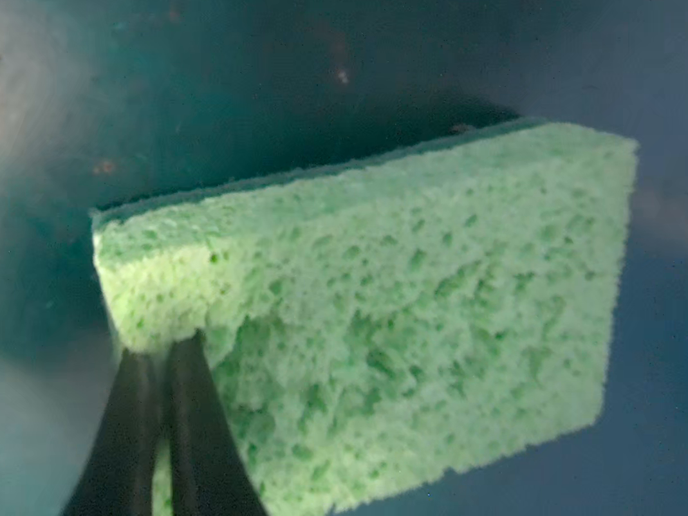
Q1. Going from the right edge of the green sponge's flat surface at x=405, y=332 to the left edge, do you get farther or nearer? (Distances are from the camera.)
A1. Nearer

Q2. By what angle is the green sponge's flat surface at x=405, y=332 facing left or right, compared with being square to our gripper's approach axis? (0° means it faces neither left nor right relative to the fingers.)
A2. Right by 8°

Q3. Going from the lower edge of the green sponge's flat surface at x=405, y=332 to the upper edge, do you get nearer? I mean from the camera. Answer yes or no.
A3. Yes

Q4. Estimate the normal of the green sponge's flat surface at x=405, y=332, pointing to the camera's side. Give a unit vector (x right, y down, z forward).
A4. x=0.50, y=0.45, z=-0.74

